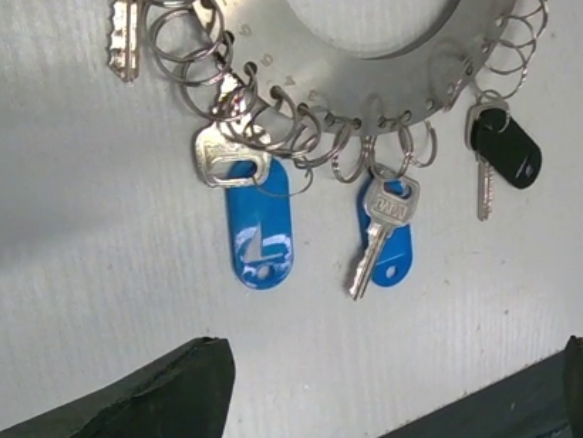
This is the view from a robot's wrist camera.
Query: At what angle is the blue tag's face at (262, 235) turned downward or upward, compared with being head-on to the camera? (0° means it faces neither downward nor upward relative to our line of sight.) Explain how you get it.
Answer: Normal (right, down, forward): (0.43, 0.27, -0.86)
Result: Down by 18 deg
